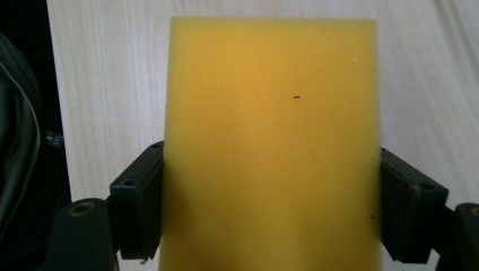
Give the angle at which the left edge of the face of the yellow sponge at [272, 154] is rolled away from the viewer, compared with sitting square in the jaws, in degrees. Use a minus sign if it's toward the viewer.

2

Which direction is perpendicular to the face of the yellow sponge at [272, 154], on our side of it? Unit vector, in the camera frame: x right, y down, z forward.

(-0.03, -0.01, -1.00)

